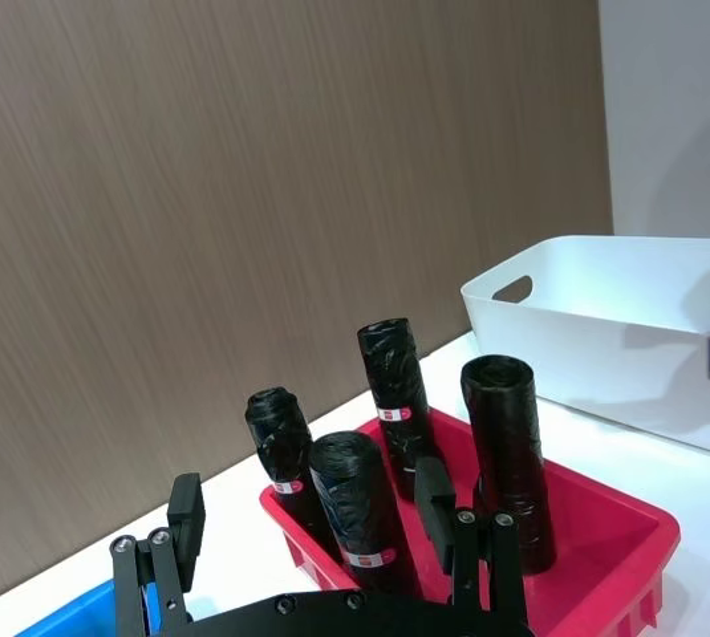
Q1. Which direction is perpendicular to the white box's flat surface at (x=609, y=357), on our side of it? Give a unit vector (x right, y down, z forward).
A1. (-0.76, 0.46, -0.46)

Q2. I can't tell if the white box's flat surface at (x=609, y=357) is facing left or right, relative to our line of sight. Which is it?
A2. left

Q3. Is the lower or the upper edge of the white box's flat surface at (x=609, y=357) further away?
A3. lower

